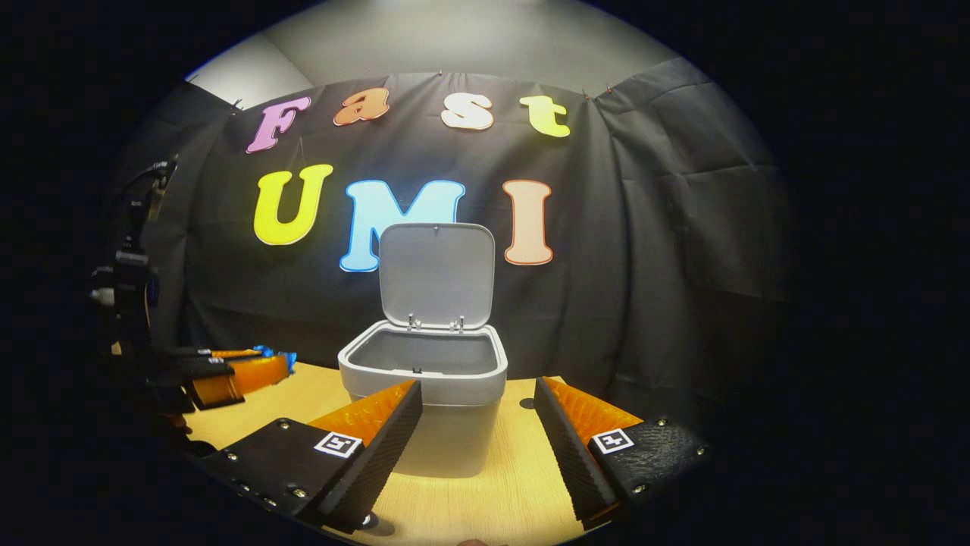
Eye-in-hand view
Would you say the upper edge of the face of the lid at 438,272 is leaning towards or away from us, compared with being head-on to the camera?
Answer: Towards us.
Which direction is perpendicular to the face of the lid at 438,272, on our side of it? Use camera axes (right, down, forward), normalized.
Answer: x=0.16, y=0.20, z=-0.97
